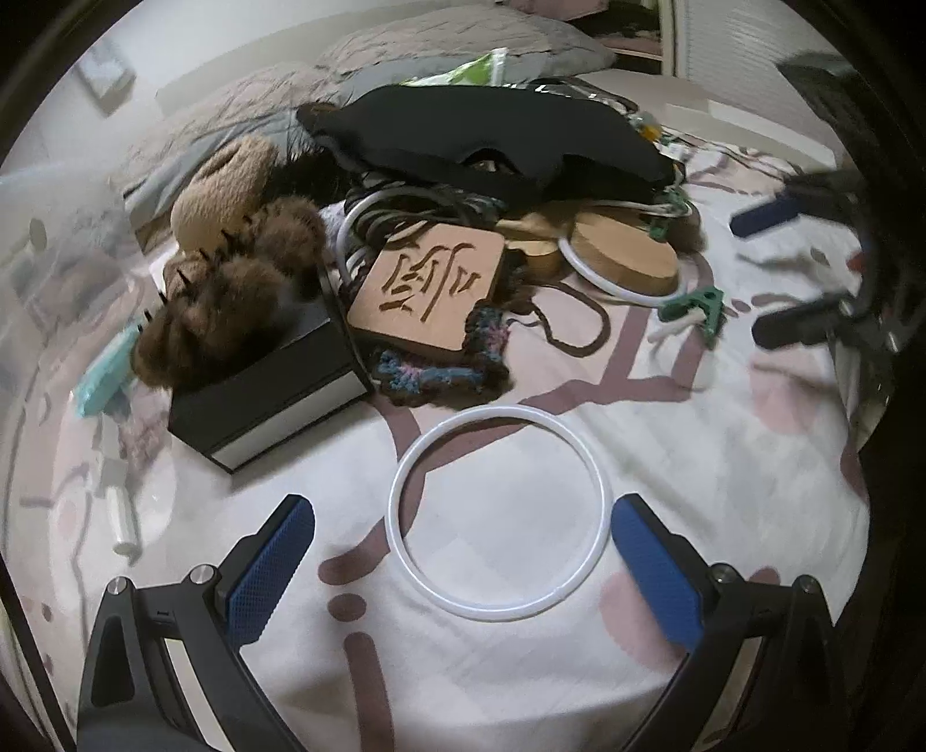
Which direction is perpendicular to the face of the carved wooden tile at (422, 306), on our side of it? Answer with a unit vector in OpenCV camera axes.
(-0.05, -0.38, -0.92)
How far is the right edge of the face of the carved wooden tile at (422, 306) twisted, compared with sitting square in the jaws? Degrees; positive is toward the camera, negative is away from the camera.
4
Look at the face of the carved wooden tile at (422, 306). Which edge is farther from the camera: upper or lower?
upper
